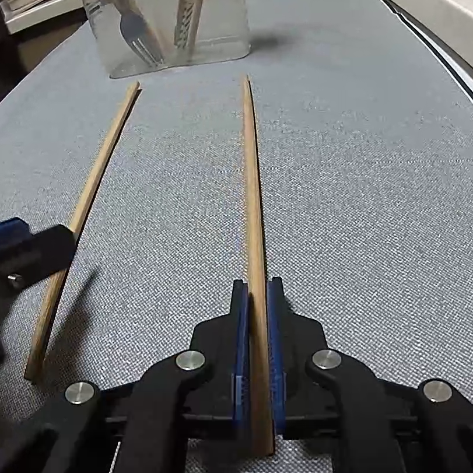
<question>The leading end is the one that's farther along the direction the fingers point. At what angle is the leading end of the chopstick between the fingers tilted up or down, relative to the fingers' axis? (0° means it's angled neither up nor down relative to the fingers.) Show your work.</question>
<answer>Ends: upper 248,76; lower 264,455
Axis, lower to upper (right, down, forward): [0.00, -0.75, 0.66]
Fingers: [0.05, -0.34, 0.94]
Result: 29 deg up</answer>
